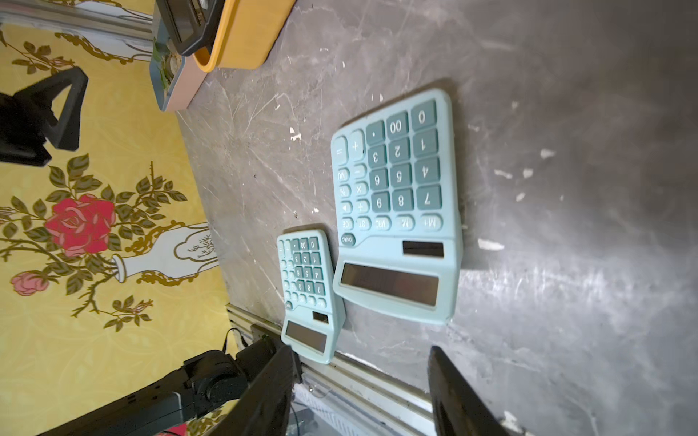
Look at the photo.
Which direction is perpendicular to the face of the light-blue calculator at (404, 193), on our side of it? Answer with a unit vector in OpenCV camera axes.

x=-0.73, y=0.09, z=-0.68

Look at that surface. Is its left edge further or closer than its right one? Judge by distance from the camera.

Further.

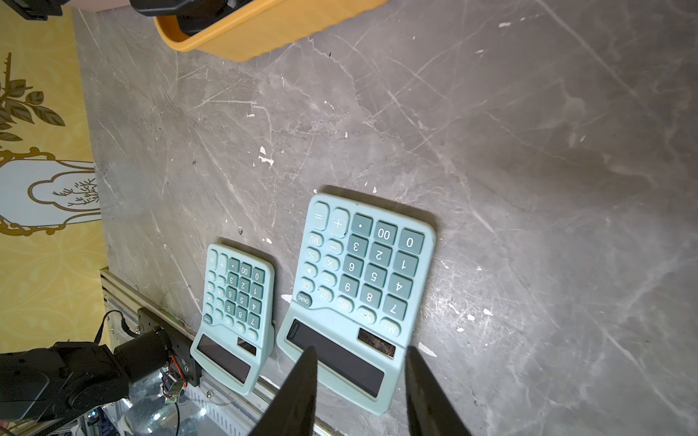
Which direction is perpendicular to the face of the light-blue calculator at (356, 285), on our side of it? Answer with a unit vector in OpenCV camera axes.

x=-0.48, y=0.00, z=-0.88

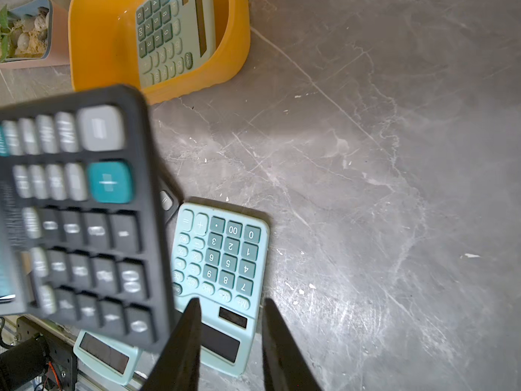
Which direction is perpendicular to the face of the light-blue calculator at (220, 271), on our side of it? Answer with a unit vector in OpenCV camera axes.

x=-0.32, y=-0.05, z=-0.95

